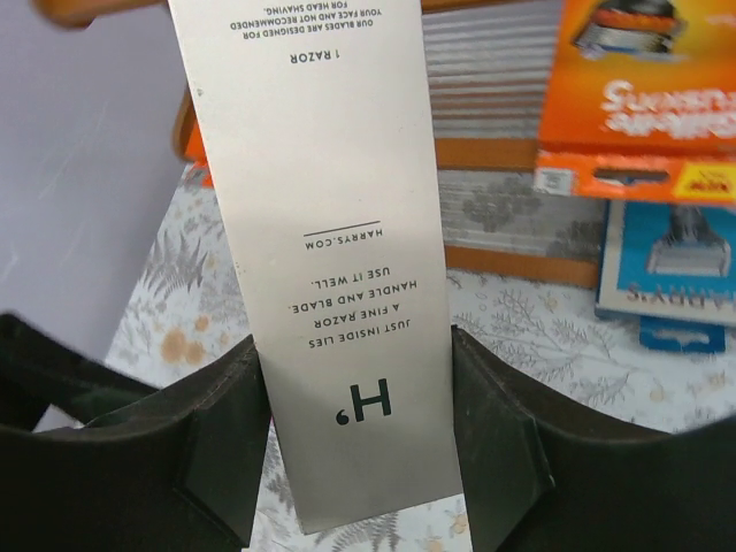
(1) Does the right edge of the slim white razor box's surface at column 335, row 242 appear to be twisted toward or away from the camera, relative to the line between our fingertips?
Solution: away
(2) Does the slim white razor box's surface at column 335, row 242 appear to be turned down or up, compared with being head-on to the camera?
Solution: down
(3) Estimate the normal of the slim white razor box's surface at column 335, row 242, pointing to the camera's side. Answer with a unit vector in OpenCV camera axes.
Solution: (0.14, 0.24, -0.96)
